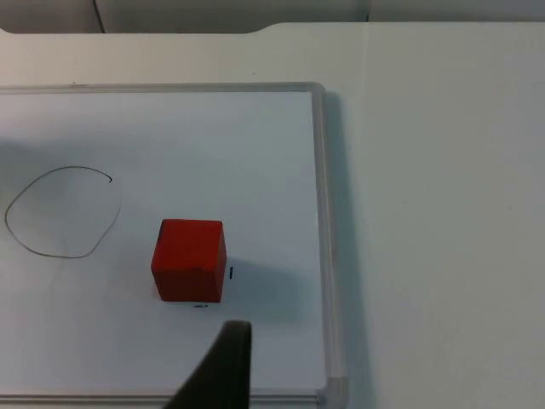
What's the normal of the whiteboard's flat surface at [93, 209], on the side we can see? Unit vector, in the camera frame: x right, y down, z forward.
[-0.02, -0.67, -0.74]
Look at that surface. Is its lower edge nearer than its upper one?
Yes.
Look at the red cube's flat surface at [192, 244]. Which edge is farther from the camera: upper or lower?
Upper.
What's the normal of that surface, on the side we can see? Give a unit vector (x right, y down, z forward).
[-0.02, -0.66, -0.75]
